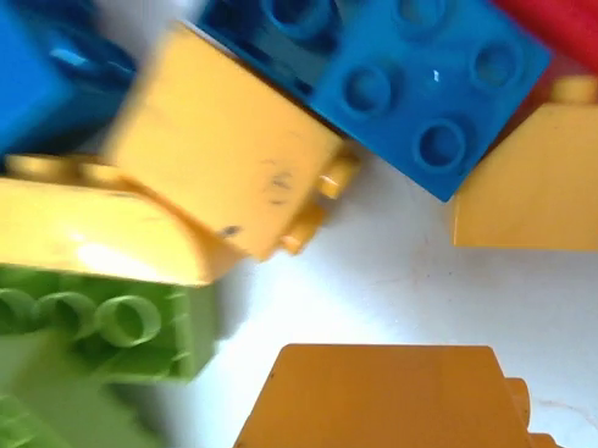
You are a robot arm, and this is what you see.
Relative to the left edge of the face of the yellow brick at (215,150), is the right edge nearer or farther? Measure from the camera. Nearer.
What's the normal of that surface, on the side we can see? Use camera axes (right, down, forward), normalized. [-0.20, 0.16, -0.97]
